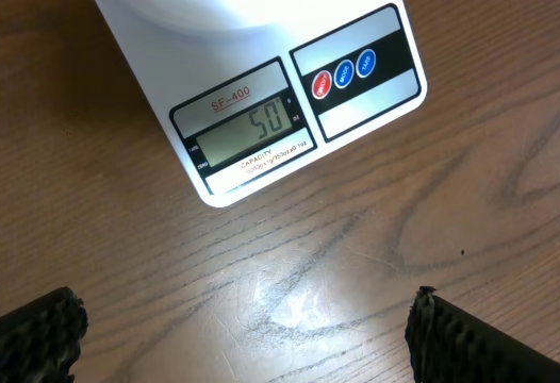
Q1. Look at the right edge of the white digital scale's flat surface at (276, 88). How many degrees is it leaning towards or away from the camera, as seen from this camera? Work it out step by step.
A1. Normal (right, down, forward): (0.27, 0.22, -0.94)
Result: away from the camera by 15°

